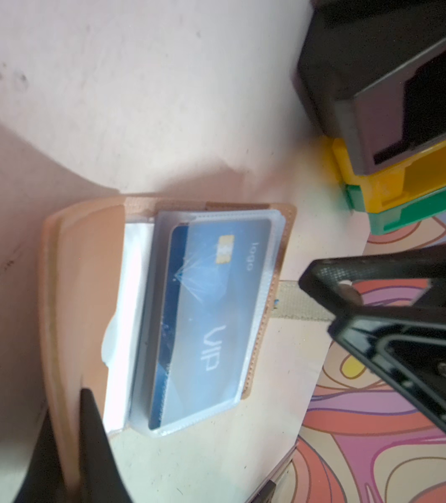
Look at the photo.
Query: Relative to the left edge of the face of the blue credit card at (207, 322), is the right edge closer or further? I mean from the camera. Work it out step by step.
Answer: Normal (right, down, forward): [0.79, 0.27, -0.55]
Result: Further
